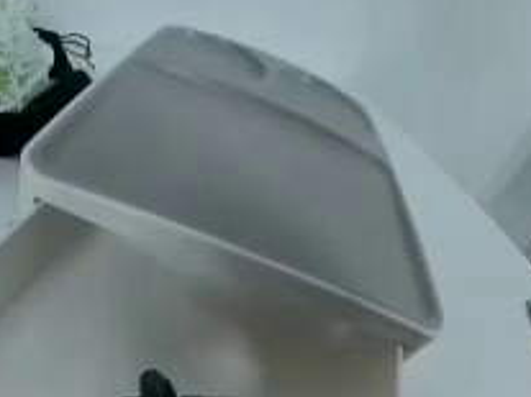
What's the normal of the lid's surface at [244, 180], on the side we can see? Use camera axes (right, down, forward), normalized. [0.44, -0.71, -0.56]
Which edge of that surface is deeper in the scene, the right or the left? The right edge
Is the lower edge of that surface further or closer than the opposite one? Closer
